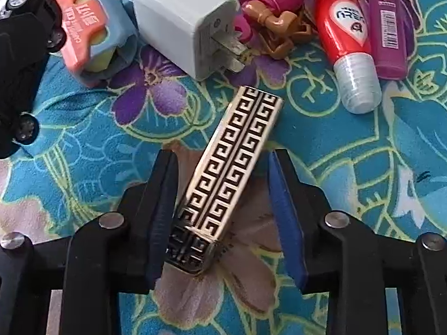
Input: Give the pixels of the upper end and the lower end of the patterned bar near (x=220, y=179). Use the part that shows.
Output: (x=261, y=89) and (x=176, y=267)
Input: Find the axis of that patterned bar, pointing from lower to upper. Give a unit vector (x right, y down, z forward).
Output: (0.41, -0.88, 0.26)
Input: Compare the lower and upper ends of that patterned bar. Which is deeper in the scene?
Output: the upper end
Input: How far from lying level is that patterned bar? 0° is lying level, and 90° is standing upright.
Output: 2°
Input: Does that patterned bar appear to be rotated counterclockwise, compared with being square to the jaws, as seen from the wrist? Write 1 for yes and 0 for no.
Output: 0
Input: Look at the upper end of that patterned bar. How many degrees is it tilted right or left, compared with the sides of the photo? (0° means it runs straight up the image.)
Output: 25° right
